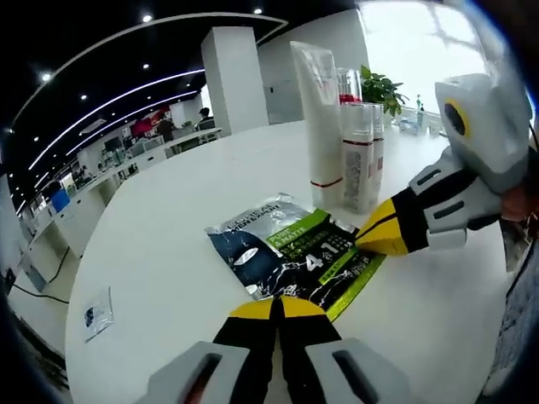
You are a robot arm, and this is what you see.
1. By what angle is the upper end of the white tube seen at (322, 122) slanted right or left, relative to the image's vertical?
6° left
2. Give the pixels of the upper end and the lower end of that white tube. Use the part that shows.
(309, 40) and (327, 208)
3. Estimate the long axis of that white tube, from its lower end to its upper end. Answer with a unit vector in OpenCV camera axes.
x=-0.15, y=-0.90, z=-0.40
